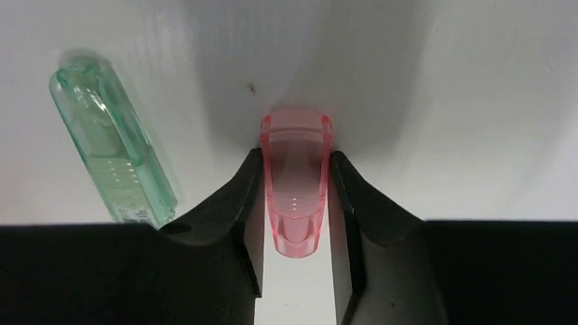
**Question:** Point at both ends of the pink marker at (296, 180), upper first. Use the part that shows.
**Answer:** (292, 108) and (300, 257)

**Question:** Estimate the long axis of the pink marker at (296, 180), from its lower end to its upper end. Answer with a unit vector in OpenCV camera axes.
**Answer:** [-0.06, -0.83, -0.56]

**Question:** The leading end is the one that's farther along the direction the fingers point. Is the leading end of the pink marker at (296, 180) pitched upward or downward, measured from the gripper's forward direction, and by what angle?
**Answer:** 66° upward

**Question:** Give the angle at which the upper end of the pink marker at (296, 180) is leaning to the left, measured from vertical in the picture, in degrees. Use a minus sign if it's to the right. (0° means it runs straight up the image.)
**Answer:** 3

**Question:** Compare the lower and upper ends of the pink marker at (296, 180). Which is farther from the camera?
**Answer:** The lower end

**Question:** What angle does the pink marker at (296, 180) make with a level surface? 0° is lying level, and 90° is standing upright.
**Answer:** 11°

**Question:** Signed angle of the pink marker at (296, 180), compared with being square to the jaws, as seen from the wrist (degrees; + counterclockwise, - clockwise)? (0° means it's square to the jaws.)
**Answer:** 2

